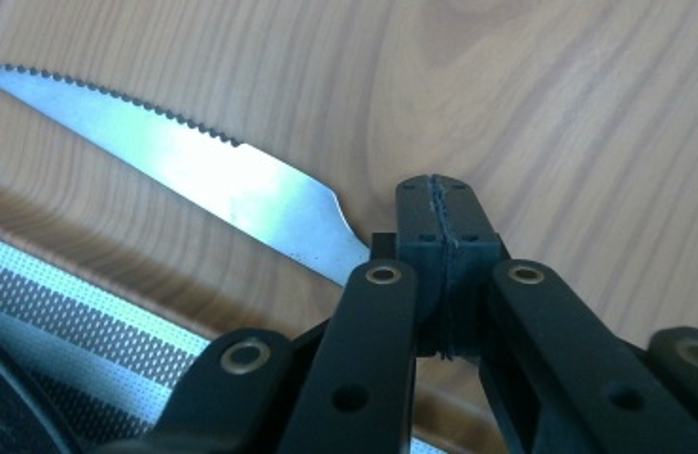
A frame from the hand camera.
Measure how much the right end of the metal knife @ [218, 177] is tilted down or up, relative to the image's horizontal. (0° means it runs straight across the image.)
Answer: 28 degrees down
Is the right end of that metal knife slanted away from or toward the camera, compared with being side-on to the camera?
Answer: Toward
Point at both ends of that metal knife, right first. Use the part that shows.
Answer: [367, 257] and [3, 63]
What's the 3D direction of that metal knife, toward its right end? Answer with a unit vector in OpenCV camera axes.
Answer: x=0.88, y=0.47, z=-0.10
